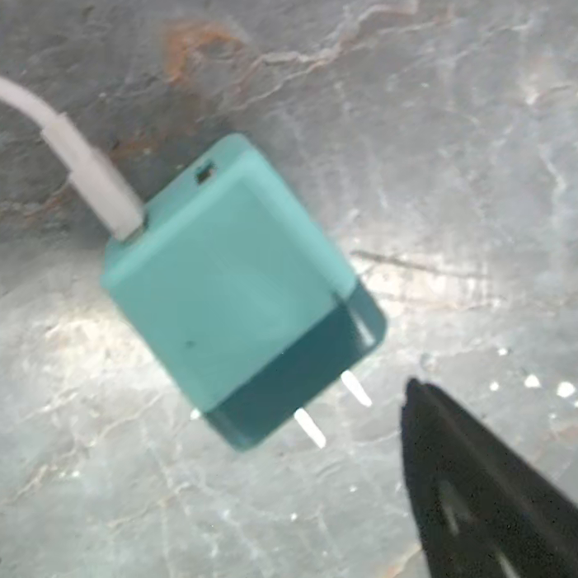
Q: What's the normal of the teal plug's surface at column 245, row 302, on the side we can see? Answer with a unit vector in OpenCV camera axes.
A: (0.23, 0.41, -0.88)
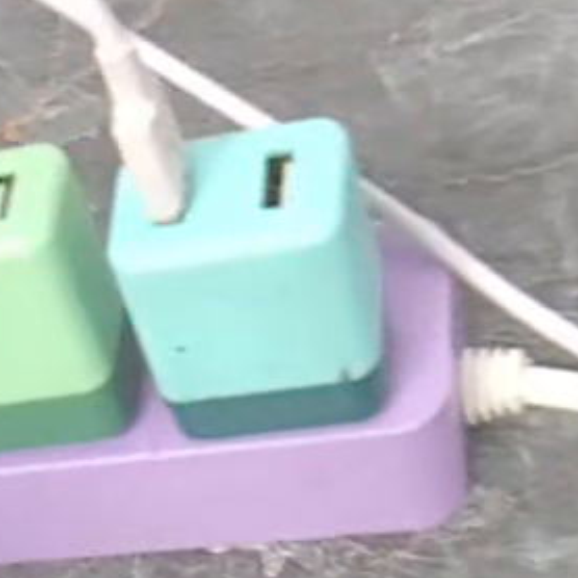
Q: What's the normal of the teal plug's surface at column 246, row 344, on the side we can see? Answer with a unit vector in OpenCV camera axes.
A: (-0.05, 0.71, -0.71)
